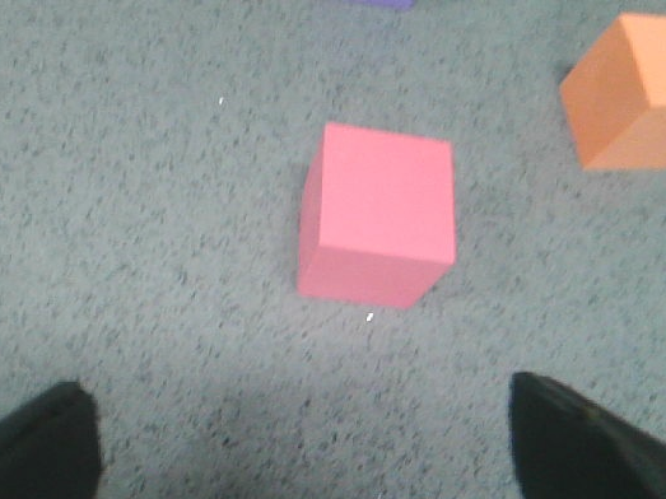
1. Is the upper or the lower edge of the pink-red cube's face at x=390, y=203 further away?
The upper edge
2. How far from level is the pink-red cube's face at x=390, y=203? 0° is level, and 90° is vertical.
1°
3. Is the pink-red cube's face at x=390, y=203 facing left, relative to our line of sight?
No
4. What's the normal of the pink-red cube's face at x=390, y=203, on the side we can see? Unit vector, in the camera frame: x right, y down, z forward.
(0.21, -0.41, -0.89)
